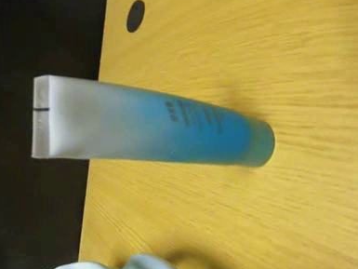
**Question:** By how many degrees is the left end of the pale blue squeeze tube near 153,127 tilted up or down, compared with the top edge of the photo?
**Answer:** 7 degrees up

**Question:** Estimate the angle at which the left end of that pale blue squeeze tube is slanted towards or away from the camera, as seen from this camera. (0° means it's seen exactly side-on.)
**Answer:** 35 degrees towards the camera

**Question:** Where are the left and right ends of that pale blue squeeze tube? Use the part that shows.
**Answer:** 31,116 and 273,148

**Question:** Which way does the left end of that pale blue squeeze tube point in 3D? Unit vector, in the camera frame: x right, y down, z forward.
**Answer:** (-0.82, -0.12, -0.56)

